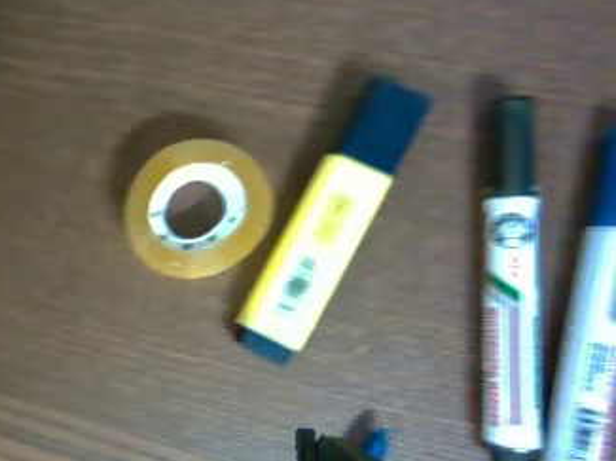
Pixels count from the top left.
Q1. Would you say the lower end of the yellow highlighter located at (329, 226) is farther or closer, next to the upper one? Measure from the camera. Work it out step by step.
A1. Ends: lower (256, 352); upper (409, 86)
Axis, upper to lower (right, down, forward): [-0.45, 0.88, -0.16]
Result: Closer.

